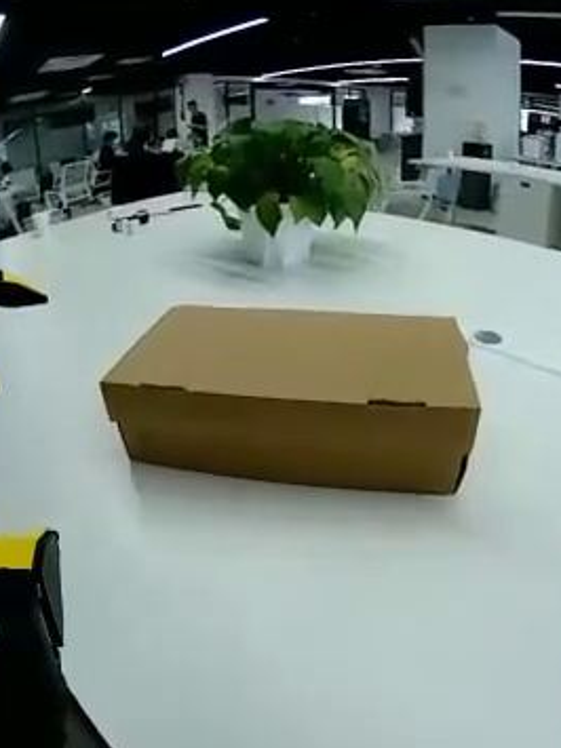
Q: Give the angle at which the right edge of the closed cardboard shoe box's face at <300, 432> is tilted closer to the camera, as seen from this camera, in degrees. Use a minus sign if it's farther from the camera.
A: 14
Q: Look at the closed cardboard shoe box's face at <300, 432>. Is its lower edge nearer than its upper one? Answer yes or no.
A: no
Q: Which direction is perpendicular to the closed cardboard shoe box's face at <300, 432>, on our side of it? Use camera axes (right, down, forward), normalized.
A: (-0.22, 0.56, -0.80)
